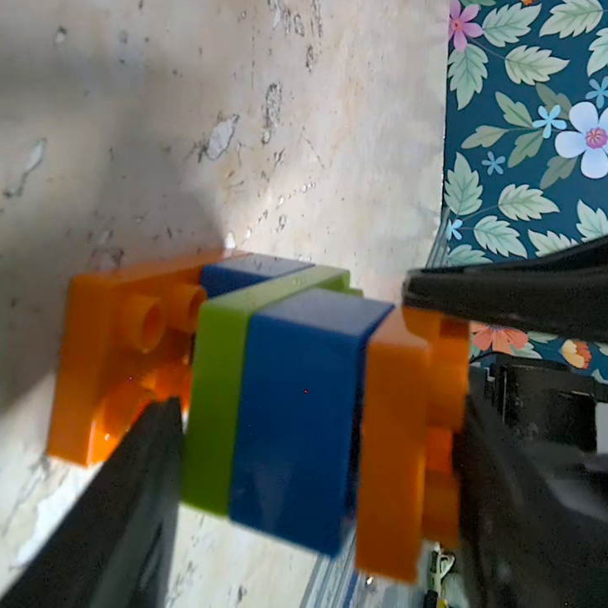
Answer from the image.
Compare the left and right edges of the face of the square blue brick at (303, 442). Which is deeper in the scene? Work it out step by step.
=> Normal (right, down, forward): [-0.23, 0.22, -0.95]
Result: The left edge
